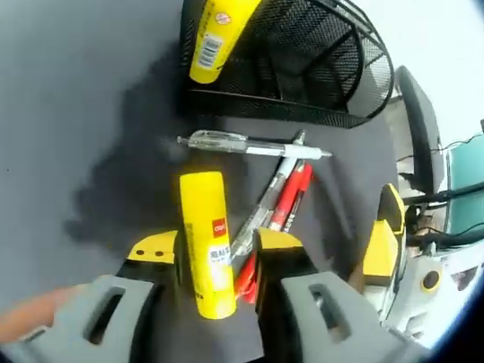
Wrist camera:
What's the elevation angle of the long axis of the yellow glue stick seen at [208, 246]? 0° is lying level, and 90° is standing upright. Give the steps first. Ends: upper [202, 172]; lower [215, 319]
Axis, lower to upper (right, down, forward): (-0.09, -1.00, 0.00)
Up: (0.40, -0.05, -0.92)
Result: 1°
